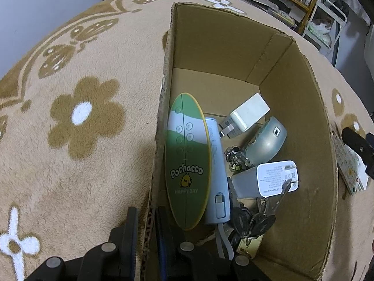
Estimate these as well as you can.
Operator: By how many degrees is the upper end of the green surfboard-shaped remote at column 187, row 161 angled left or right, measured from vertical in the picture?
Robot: Left by 1 deg.
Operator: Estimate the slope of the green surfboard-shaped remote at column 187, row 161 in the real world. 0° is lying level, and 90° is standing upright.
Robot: 1 deg.
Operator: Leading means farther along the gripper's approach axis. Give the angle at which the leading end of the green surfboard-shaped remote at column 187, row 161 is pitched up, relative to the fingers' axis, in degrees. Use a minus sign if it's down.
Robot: 63
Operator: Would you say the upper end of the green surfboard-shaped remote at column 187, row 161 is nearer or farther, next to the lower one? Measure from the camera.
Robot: Farther.
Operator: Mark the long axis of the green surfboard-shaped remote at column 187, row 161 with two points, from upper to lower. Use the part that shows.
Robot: column 184, row 93 and column 186, row 230
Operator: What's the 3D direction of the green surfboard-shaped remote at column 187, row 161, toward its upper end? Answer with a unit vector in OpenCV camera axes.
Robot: [-0.03, -0.94, 0.35]
